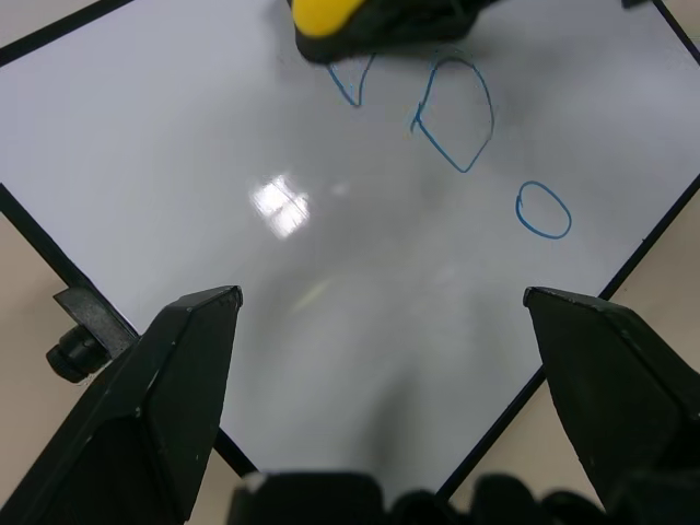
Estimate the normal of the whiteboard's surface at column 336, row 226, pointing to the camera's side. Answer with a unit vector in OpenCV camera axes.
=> [0.27, -0.16, -0.95]
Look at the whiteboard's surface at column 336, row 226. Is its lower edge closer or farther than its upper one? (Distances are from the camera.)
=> Closer.
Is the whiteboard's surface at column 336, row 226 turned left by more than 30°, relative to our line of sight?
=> No.
